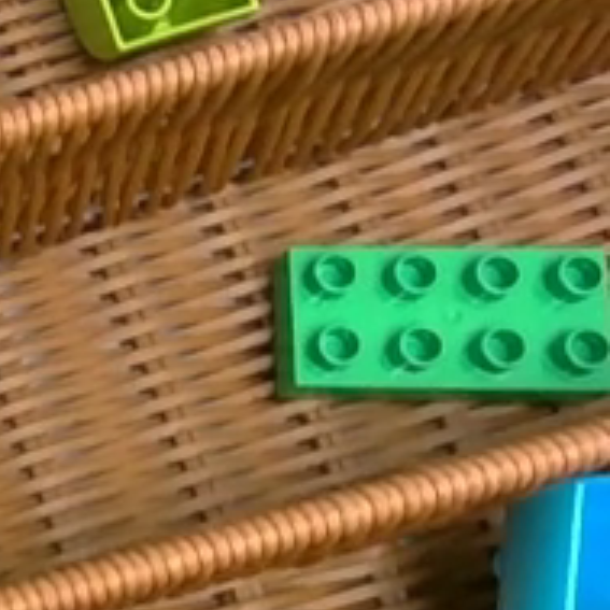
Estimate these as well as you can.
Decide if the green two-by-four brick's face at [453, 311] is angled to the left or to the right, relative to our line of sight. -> To the right
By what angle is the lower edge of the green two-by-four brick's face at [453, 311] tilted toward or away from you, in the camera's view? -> 20 degrees toward me
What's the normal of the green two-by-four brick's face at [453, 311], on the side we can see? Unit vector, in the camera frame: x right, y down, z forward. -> (0.37, -0.31, -0.88)
